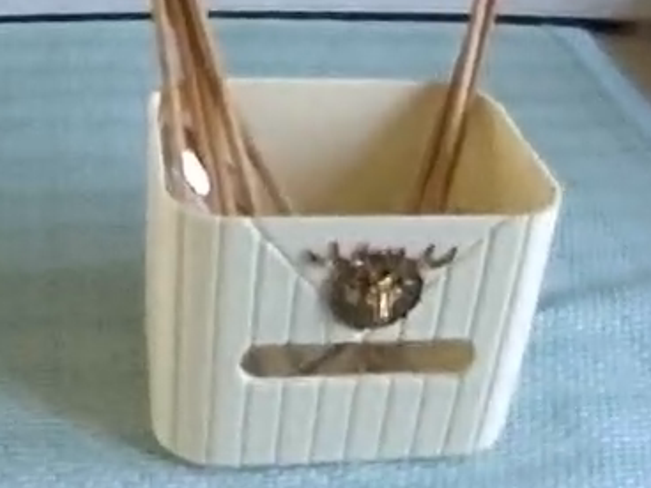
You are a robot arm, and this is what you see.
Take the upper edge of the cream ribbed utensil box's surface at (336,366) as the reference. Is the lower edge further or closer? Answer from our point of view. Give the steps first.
Normal (right, down, forward): [0.17, 0.54, -0.83]
Result: Further
